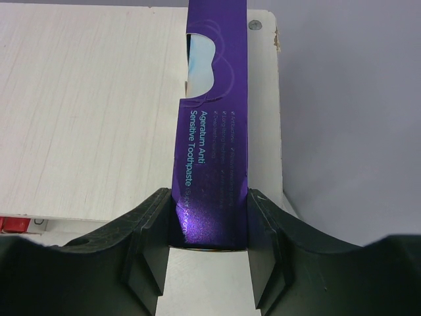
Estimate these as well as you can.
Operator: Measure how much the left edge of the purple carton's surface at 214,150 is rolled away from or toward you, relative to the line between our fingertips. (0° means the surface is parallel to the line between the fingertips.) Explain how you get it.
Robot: Normal (right, down, forward): (-0.03, -0.33, -0.94)
Line between the fingertips: (1.00, 0.00, 0.01)
Result: Away from me by 2 degrees
